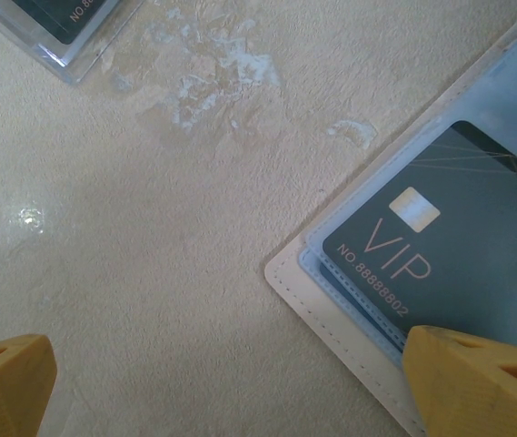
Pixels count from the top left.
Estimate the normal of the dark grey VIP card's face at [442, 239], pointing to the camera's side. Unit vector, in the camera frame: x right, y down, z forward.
x=-0.13, y=-0.18, z=-0.97
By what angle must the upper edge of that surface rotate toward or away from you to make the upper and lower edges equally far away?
Turn it 8 deg toward me
